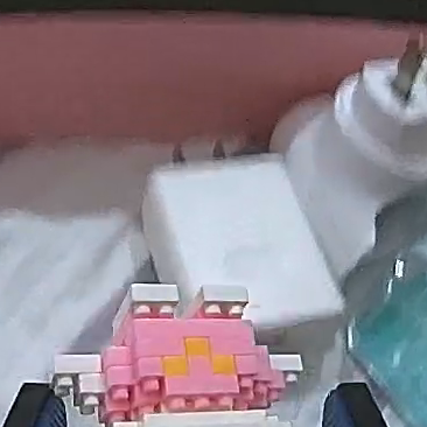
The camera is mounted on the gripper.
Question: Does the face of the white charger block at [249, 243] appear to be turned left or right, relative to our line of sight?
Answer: right

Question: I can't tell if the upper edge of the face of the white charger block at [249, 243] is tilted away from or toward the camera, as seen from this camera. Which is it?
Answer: away

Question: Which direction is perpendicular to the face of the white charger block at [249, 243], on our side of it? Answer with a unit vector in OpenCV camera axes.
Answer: x=0.17, y=-0.60, z=-0.78

